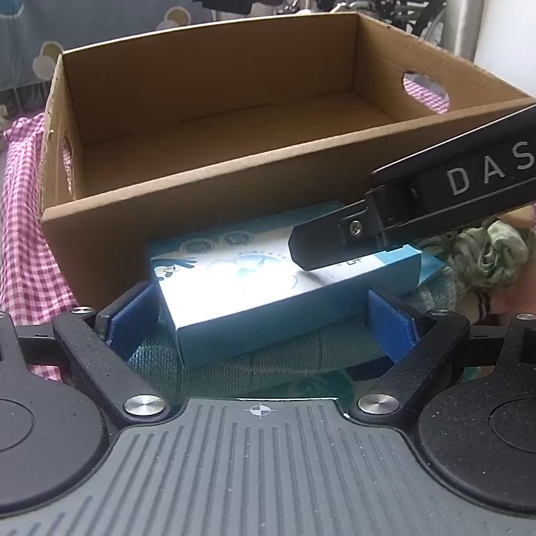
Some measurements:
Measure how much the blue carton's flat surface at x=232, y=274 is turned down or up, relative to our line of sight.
Up by 53 deg
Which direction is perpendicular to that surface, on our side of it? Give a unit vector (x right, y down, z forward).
(0.01, -0.81, -0.58)
